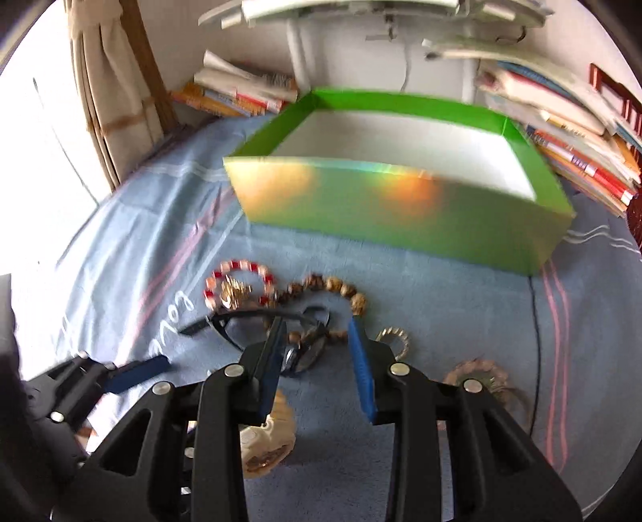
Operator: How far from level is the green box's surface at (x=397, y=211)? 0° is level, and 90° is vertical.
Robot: 89 degrees.
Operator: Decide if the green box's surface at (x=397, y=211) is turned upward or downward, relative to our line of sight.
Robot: Downward.
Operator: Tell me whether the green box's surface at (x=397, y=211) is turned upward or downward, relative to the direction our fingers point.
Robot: Downward.
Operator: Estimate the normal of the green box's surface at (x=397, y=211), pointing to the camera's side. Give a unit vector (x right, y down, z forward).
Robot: (-0.32, 0.79, -0.52)
